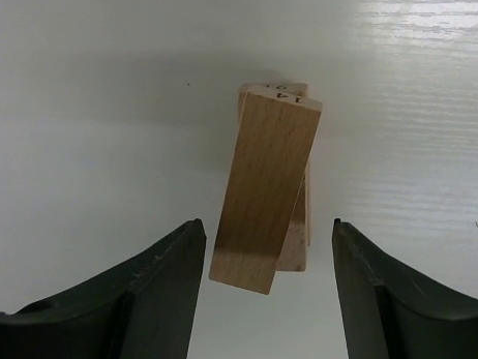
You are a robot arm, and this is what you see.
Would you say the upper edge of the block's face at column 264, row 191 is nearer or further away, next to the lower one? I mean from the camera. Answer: Nearer
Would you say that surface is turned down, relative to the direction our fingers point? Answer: No
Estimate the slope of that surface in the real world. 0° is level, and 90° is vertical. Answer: 1°
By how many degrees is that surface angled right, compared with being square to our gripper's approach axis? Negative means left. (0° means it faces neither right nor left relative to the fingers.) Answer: -6
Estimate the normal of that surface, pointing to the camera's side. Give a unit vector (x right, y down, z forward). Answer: (-0.19, 0.37, -0.91)
